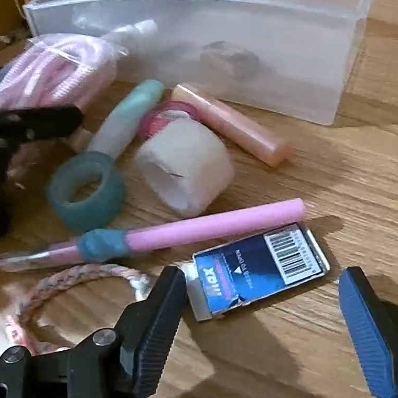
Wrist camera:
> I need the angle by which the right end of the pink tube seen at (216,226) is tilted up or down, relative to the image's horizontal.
up by 11 degrees
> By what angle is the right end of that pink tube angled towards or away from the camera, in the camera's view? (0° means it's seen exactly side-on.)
towards by 3 degrees
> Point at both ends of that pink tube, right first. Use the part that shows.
(306,208) and (125,243)
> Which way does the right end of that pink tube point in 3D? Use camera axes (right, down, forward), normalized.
[0.98, -0.19, -0.08]
